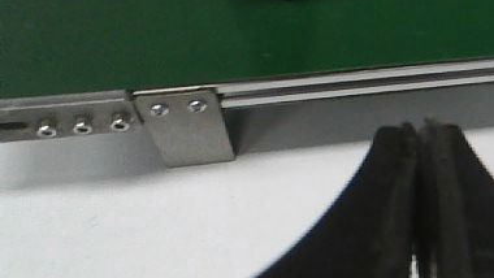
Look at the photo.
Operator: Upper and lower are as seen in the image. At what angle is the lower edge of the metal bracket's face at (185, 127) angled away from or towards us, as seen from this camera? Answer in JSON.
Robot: {"direction": "away", "degrees": 61}
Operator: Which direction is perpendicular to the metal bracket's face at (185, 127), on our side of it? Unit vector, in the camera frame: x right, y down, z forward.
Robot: x=0.02, y=0.88, z=-0.47
